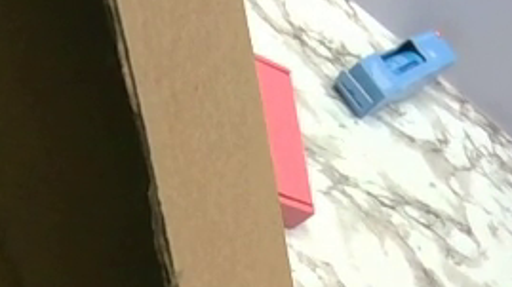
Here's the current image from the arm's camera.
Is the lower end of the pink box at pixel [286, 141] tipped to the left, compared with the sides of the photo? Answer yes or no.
no

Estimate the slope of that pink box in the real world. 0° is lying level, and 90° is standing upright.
0°

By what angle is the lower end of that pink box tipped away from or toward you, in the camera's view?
toward by 39°

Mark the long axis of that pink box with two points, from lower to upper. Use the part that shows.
[301, 225] and [270, 52]

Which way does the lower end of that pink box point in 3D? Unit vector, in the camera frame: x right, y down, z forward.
(0.13, 0.77, -0.63)

